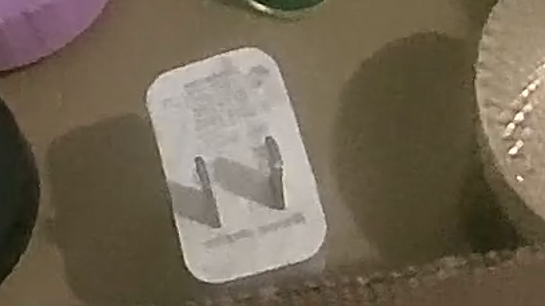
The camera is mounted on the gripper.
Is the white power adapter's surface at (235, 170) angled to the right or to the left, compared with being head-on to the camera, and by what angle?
6 deg to the left.
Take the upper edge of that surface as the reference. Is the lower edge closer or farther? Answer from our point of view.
Closer.
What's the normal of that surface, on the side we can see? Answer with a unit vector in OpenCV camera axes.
(-0.06, -0.39, -0.92)
